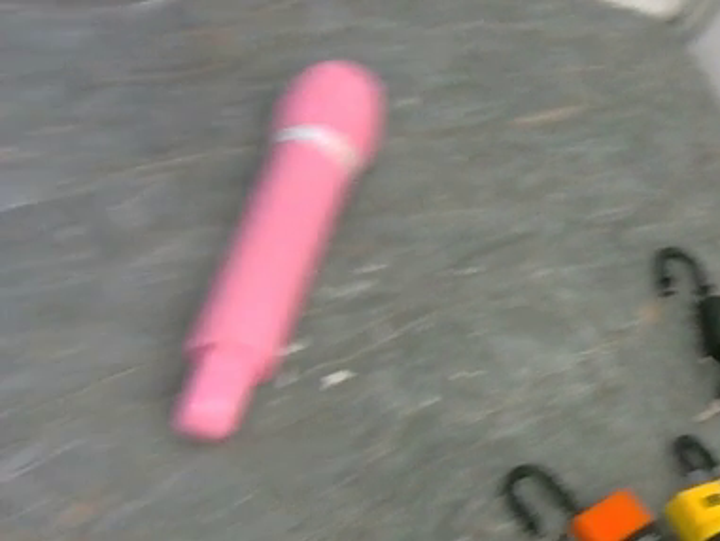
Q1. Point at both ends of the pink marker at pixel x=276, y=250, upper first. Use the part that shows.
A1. x=348, y=61 and x=203, y=439

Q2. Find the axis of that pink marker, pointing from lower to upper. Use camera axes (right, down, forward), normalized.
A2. x=0.24, y=-0.74, z=0.63

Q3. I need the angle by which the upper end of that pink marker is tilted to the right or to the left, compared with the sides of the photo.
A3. 21 degrees right

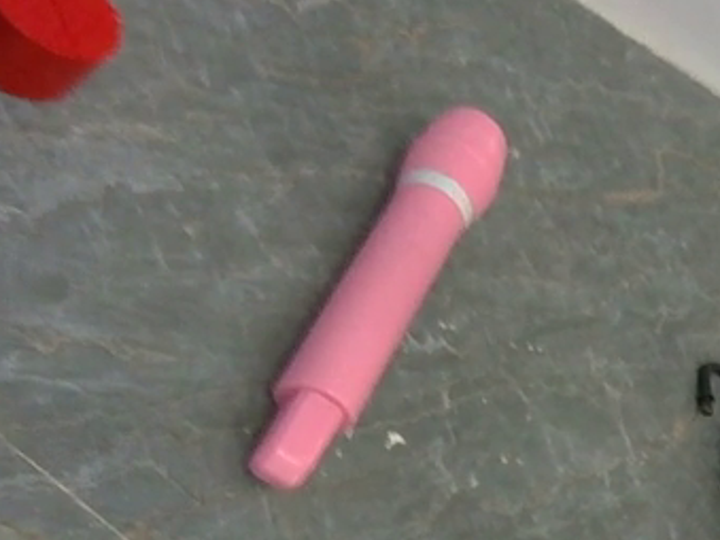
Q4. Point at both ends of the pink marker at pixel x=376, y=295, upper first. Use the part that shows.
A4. x=482, y=112 and x=269, y=483

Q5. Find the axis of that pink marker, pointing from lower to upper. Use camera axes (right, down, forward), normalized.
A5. x=0.39, y=-0.67, z=0.63

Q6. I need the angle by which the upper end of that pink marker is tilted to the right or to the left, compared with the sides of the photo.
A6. 30 degrees right

